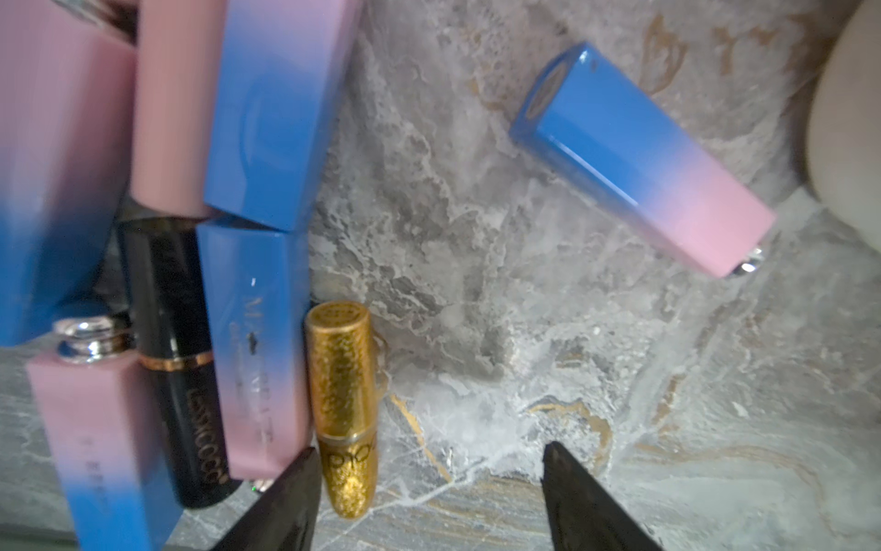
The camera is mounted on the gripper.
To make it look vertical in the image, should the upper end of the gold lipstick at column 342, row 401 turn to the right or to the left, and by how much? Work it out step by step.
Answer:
Ends: upper column 326, row 302; lower column 360, row 517
Result: Turn it 9° right
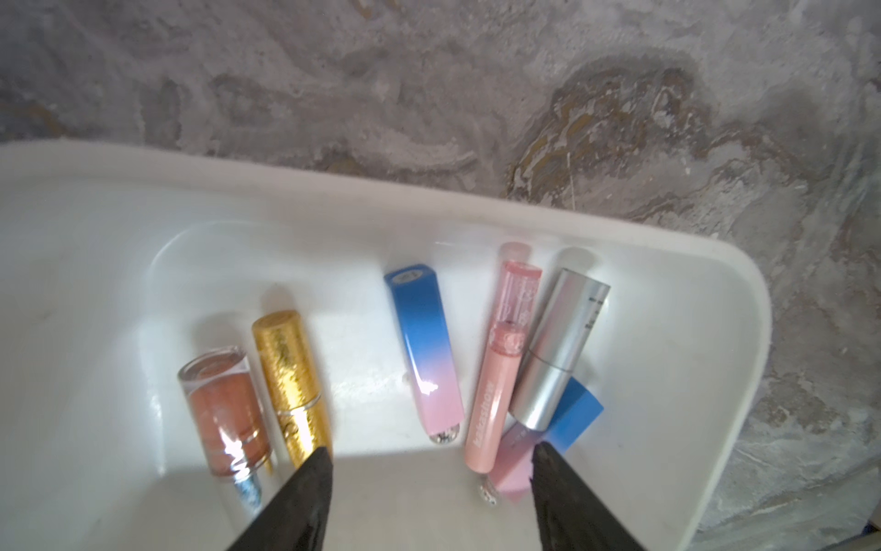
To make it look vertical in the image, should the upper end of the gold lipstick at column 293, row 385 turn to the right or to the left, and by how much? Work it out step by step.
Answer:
Ends: upper column 273, row 312; lower column 314, row 462
Result: Turn it 15° right
